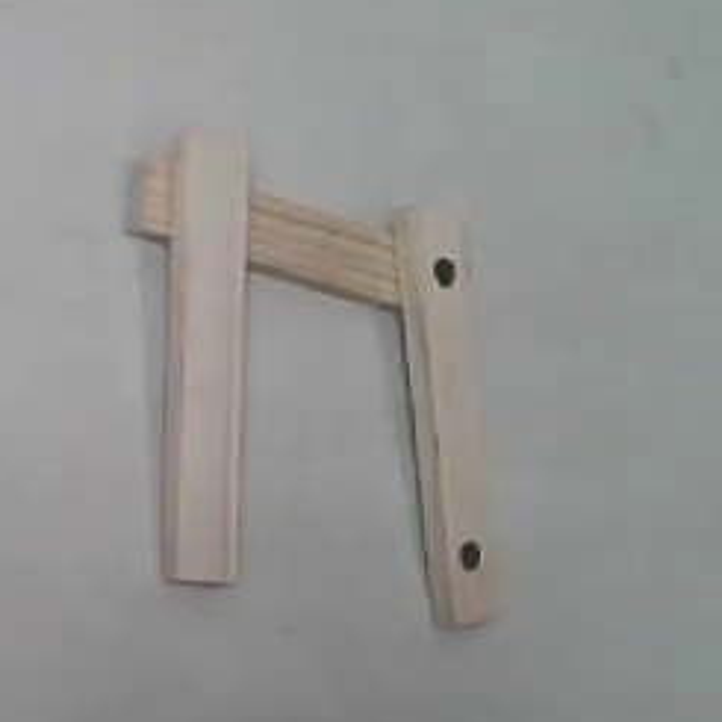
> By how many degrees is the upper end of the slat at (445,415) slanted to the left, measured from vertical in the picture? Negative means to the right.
5
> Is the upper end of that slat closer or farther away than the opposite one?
farther away
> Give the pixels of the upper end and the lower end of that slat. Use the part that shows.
(427,205) and (465,626)
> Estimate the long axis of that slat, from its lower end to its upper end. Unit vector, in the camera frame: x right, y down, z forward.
(-0.09, -0.97, 0.21)
